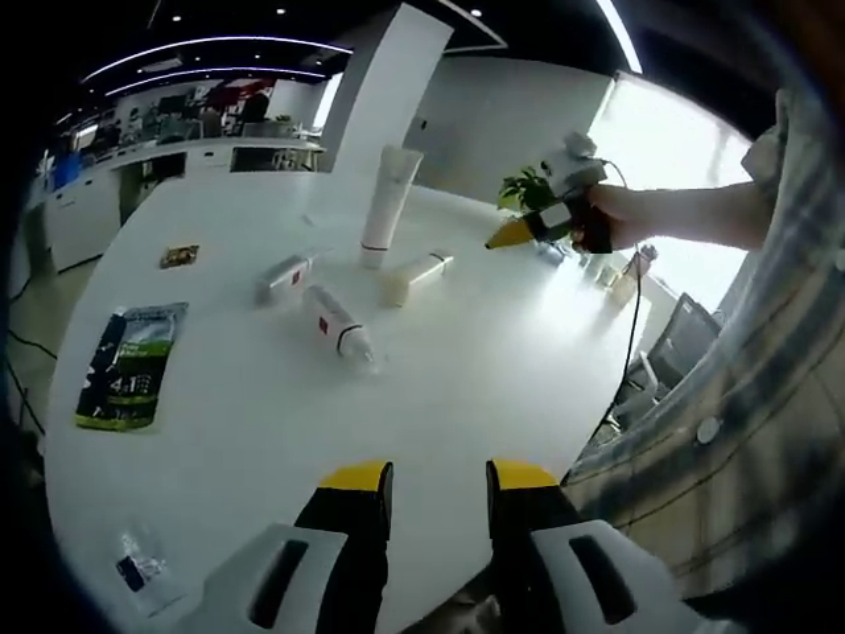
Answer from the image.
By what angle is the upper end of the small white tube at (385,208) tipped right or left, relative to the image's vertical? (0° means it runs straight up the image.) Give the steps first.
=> Ends: upper (404,149); lower (369,268)
Result: 17° right.
